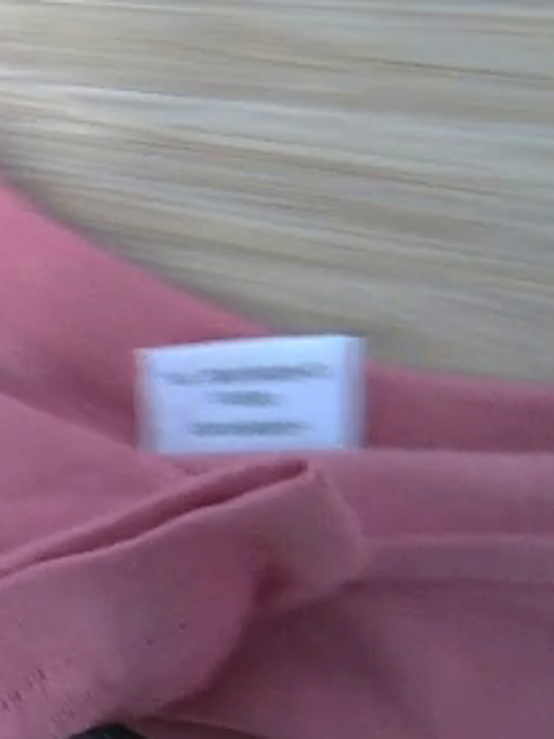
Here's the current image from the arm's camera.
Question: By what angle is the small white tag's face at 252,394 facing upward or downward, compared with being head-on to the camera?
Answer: 5 degrees up

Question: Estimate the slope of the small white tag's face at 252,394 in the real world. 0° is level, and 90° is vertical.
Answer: 2 degrees

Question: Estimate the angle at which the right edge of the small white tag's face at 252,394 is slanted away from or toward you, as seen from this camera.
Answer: 13 degrees toward

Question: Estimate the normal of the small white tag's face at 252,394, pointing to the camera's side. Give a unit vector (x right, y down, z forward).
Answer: (-0.21, -0.10, -0.97)

